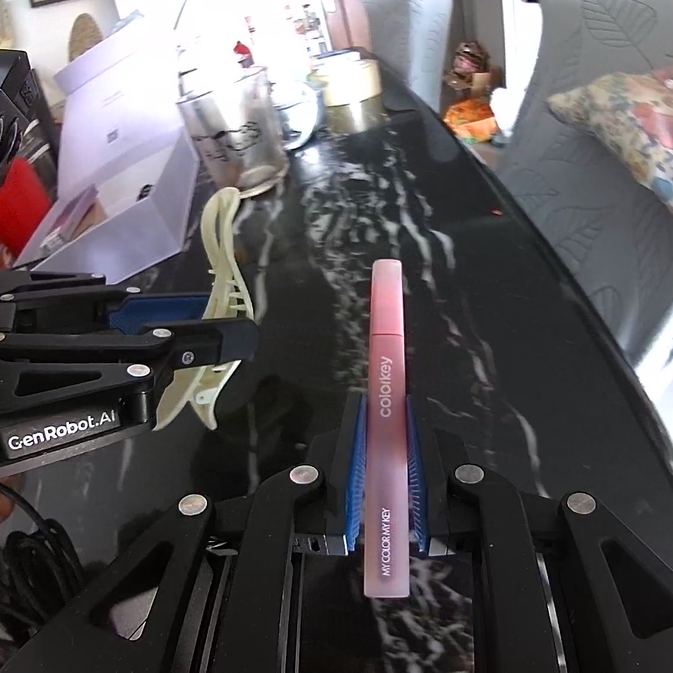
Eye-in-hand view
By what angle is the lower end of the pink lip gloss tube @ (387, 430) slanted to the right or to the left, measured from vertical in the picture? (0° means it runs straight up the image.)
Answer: 0°
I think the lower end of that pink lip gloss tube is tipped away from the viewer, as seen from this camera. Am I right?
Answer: No
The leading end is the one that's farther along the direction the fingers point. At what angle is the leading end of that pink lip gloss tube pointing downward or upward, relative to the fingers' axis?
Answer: 37° up
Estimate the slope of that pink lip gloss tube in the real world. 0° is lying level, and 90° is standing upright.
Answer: 3°
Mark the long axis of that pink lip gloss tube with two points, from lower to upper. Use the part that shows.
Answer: (386, 597) and (387, 259)
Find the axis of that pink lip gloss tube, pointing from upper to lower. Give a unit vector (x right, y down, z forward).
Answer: x=-0.08, y=0.84, z=-0.54
